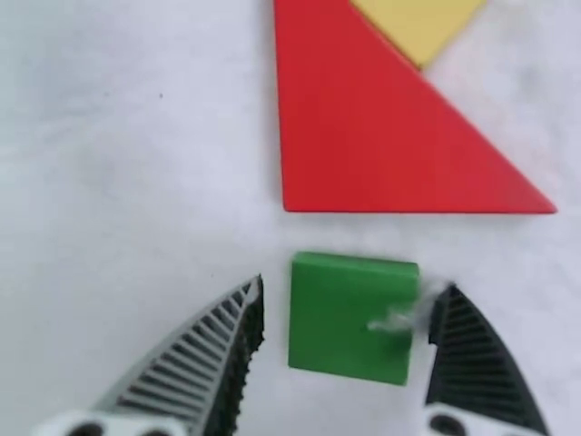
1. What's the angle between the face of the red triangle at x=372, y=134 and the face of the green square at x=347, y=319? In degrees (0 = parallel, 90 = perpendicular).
2°
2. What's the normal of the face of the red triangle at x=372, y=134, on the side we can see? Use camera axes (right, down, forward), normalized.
x=-0.18, y=0.31, z=-0.94
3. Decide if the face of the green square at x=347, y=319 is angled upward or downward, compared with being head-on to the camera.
down
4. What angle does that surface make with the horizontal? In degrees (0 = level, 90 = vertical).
3°
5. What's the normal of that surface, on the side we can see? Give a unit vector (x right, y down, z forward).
x=-0.19, y=0.33, z=-0.92
